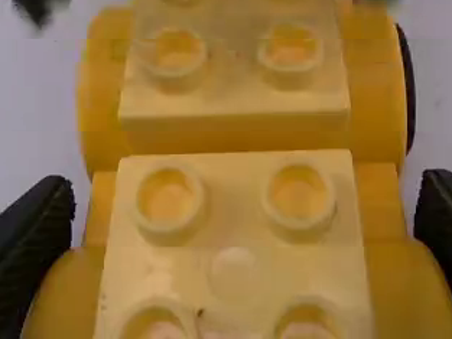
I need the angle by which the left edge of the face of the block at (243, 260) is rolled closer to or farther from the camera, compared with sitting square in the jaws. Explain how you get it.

Normal (right, down, forward): (-0.07, -0.44, -0.90)
Line between the fingertips: (1.00, 0.00, -0.05)
Result: farther by 1 degree

